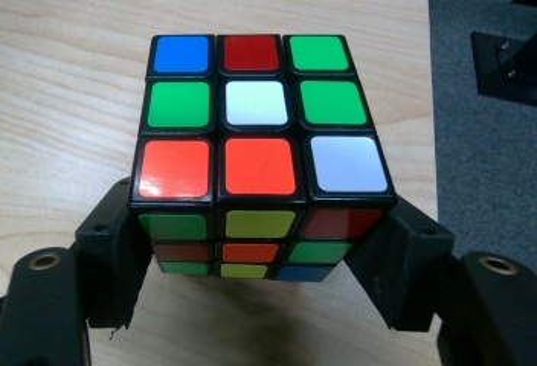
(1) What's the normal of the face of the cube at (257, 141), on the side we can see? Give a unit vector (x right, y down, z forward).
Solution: [0.12, -0.47, -0.87]
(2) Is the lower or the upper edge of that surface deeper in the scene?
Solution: the upper edge
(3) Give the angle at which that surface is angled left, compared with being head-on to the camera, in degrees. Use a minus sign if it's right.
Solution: -6
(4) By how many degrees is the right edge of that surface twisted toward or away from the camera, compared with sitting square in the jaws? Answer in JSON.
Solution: {"direction": "toward", "degrees": 2}
